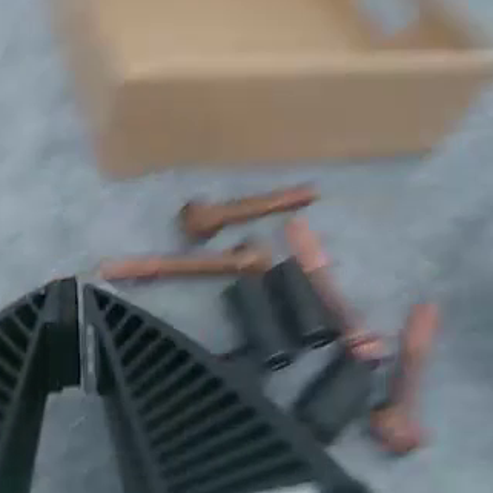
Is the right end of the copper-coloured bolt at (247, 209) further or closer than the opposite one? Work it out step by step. Ends: right (317, 192); left (180, 225)
Axis, left to right (right, down, forward): x=0.75, y=-0.21, z=0.62
Result: Further
